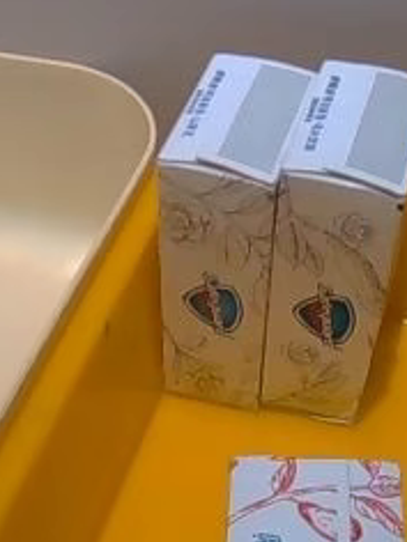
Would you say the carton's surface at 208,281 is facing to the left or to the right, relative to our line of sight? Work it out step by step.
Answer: Normal (right, down, forward): [-0.28, 0.62, -0.73]
Result: left
